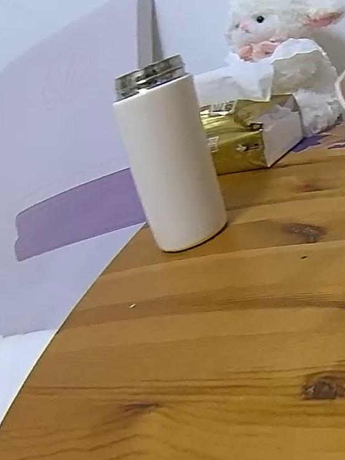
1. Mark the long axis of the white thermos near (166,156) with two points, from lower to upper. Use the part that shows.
(196,246) and (143,65)
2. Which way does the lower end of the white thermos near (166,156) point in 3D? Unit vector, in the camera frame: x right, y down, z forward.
(0.37, 0.85, 0.37)
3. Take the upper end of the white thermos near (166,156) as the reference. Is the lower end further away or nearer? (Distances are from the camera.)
further away
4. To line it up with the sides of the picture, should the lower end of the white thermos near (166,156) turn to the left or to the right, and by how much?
turn it 16° left
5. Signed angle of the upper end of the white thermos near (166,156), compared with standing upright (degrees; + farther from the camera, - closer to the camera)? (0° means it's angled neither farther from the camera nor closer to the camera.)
-2
